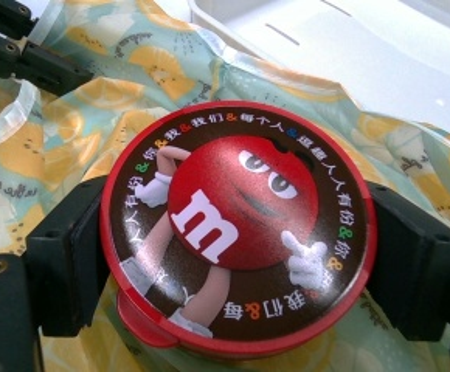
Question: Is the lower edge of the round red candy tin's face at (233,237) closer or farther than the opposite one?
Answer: Closer.

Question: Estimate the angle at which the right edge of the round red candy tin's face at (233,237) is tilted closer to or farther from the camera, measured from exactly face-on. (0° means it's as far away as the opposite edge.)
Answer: Farther by 5 degrees.

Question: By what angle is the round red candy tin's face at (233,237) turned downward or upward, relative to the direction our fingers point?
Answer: Up by 45 degrees.

